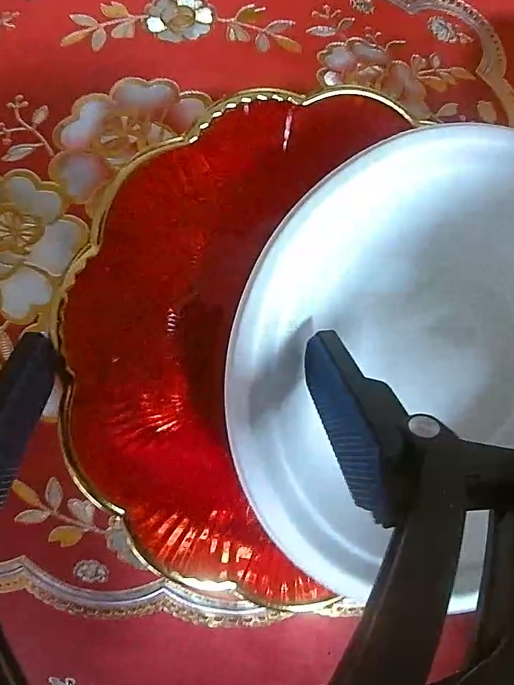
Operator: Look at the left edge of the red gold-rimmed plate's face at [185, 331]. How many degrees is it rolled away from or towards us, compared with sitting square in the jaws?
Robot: Away by 3 degrees.
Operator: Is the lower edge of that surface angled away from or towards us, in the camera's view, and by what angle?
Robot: 0 degrees.
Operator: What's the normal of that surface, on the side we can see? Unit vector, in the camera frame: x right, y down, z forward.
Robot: (0.14, 0.03, -0.99)
